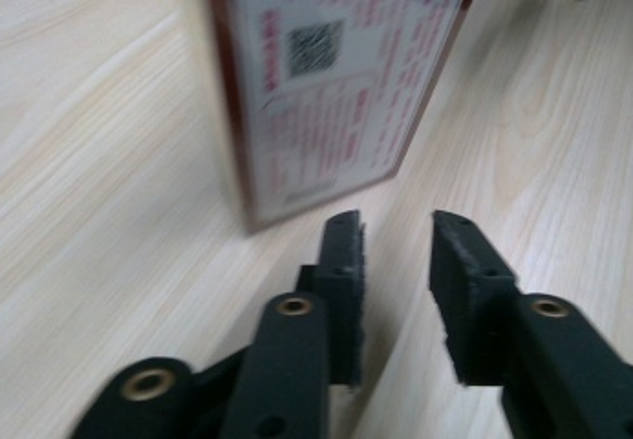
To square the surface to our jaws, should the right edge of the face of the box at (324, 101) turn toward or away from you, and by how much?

Turn it 29 degrees toward me

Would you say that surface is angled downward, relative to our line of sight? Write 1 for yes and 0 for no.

1

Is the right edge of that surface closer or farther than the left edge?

Farther

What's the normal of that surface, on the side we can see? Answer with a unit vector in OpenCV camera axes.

x=0.44, y=0.78, z=-0.45

